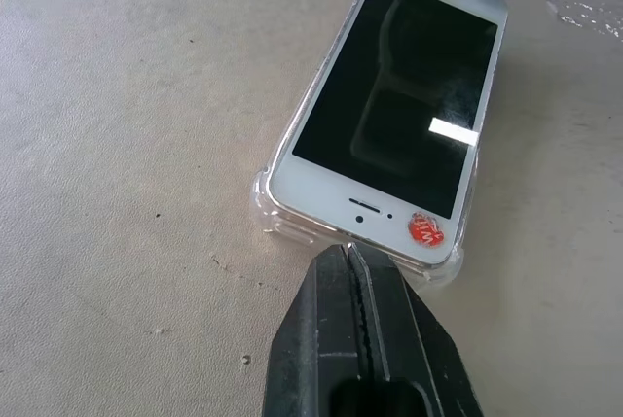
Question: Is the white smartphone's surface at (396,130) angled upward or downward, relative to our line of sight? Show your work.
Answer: Normal (right, down, forward): [0.13, -0.42, -0.90]
Result: Up.

